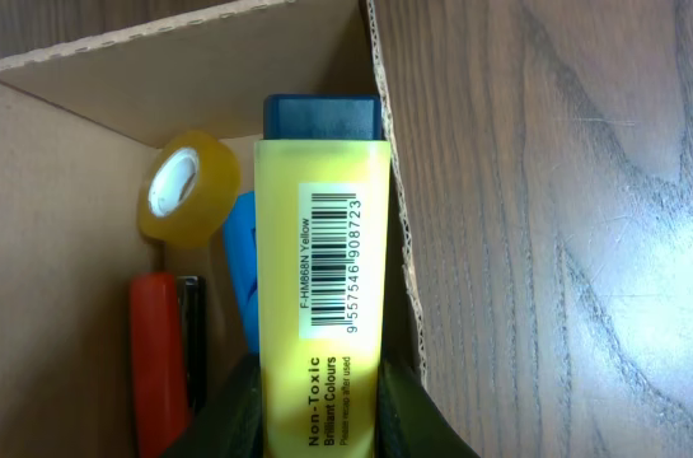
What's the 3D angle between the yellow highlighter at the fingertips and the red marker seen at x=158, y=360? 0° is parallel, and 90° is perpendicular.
11°

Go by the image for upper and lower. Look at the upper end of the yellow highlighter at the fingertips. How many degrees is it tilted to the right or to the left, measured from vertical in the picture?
to the left by 1°

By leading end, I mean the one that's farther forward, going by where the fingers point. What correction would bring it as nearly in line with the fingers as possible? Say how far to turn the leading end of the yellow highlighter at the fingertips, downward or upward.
turn it downward by 72°

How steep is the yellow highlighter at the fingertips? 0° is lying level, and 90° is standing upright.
13°

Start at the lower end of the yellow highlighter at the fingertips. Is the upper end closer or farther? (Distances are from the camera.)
closer

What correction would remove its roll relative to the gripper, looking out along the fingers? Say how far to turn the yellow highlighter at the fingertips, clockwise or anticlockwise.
turn it clockwise by 2°

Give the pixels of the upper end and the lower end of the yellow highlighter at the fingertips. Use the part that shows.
x=319, y=95 and x=327, y=457

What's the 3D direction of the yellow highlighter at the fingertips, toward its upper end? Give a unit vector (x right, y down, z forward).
x=-0.01, y=-0.99, z=-0.15

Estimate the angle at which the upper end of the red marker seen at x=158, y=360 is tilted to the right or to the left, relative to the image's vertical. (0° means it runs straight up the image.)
to the left by 4°

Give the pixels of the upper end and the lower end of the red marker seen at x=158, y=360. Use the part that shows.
x=151, y=274 and x=165, y=455

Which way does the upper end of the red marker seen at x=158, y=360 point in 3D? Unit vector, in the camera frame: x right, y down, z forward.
x=-0.09, y=-1.00, z=0.03

